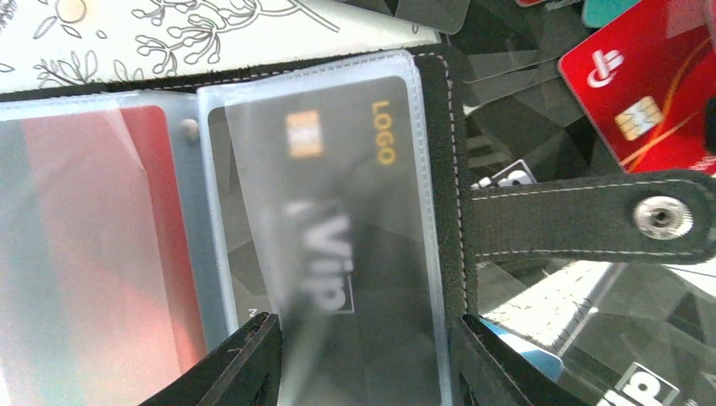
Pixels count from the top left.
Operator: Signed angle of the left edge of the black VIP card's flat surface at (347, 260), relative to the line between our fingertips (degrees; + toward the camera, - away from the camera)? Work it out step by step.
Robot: Normal (right, down, forward): [-0.10, 0.16, -0.98]
Line between the fingertips: [1.00, -0.01, -0.03]
Result: -4
